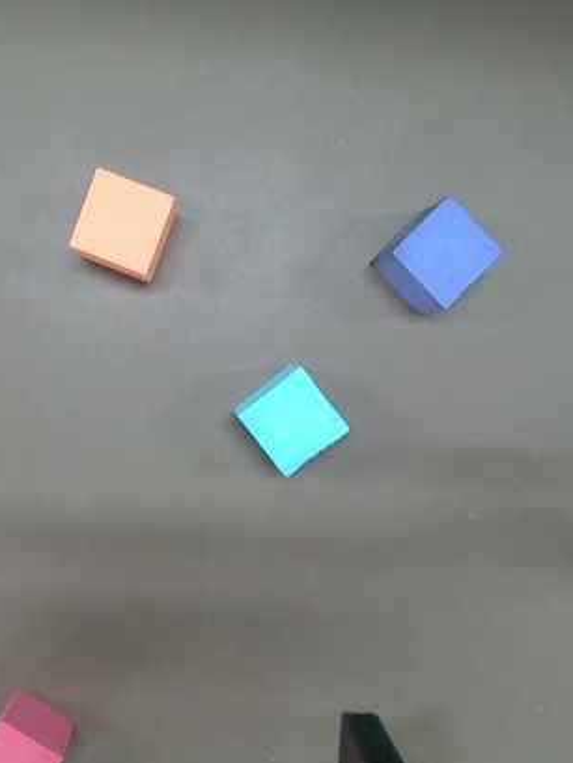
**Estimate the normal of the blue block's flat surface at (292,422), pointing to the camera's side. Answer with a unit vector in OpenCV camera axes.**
x=0.14, y=0.06, z=-0.99

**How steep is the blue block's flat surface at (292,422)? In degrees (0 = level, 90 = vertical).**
1 deg

